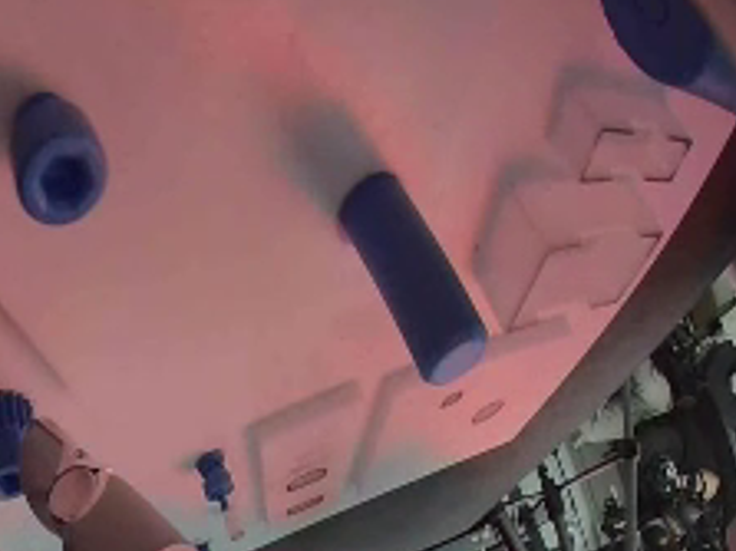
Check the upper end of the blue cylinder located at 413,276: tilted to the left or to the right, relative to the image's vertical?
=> left
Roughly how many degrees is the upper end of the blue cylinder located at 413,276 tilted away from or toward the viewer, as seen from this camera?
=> 26° away
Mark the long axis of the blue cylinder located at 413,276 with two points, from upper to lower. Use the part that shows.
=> 355,188 and 463,371
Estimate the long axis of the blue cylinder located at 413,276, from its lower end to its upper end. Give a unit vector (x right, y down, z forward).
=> x=-0.51, y=-0.72, z=0.47
